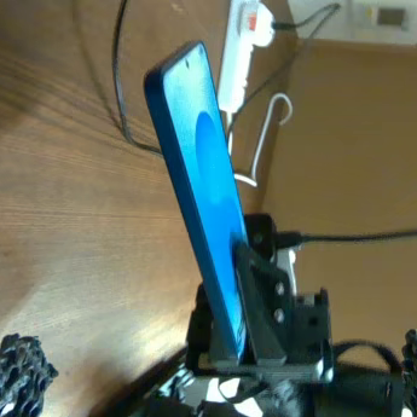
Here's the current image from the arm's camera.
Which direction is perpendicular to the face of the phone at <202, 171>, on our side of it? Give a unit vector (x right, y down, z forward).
(0.95, -0.08, -0.30)
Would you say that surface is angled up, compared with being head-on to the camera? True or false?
true
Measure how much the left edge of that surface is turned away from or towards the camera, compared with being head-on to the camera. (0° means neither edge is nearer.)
72° towards
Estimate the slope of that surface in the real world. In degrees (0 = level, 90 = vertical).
17°
